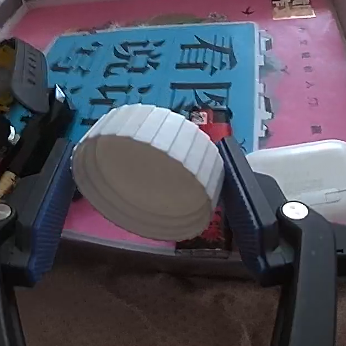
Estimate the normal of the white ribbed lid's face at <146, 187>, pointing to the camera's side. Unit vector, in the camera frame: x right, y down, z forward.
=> (-0.27, 0.61, -0.74)
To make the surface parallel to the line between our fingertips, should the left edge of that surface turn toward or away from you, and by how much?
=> Turn it toward me by 19°.
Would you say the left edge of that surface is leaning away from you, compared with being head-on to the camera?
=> Yes.
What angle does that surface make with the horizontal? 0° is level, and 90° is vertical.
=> 66°.
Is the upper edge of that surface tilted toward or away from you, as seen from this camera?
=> Toward me.
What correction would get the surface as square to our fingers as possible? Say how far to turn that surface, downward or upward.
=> Turn it upward by 6°.
